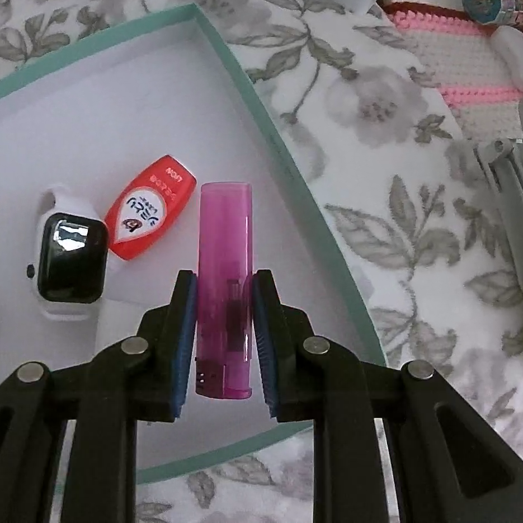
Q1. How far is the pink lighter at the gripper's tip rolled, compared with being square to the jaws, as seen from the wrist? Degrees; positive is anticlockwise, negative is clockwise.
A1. -2

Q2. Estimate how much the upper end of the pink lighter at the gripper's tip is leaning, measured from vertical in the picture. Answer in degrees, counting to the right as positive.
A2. 2

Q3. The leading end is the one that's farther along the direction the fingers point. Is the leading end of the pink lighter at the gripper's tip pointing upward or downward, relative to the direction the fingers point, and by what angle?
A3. Upward by 60°

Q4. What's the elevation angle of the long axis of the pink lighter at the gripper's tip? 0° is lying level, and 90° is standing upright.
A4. 5°

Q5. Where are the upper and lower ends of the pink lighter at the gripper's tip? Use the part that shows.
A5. (226, 182) and (220, 399)

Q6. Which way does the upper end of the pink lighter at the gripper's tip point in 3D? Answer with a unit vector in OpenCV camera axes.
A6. x=0.01, y=-1.00, z=0.06

